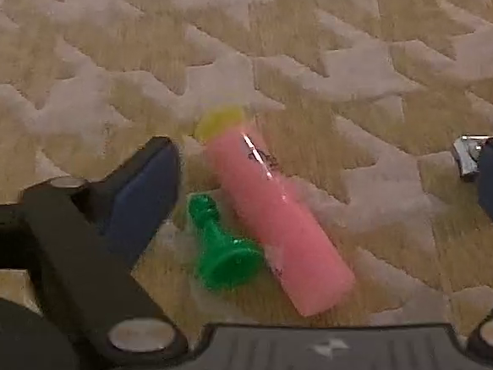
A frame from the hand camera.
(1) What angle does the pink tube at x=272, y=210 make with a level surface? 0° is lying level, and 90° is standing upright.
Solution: 0°
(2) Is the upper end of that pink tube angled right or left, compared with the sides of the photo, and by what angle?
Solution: 31° left
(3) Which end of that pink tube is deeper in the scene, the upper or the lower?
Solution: upper
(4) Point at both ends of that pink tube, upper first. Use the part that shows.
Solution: x=214, y=112 and x=332, y=306
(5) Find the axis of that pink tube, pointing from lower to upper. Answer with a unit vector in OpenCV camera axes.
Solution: (-0.46, -0.81, 0.37)
